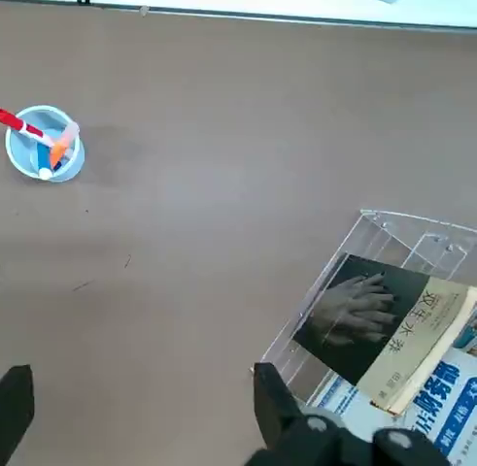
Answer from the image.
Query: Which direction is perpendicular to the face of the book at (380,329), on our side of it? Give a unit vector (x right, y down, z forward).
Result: x=-0.75, y=-0.55, z=-0.37
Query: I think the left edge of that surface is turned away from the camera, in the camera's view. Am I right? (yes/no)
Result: yes
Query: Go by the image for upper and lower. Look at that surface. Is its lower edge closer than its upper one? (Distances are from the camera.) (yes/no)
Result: yes
